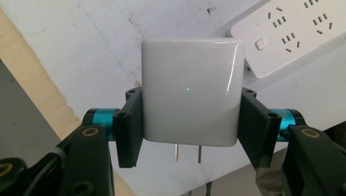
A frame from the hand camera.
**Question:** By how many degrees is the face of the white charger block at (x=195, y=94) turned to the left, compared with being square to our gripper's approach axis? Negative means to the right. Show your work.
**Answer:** Normal (right, down, forward): x=-0.11, y=0.20, z=-0.97
Fingers: x=0.00, y=-0.30, z=0.95
Result: 6

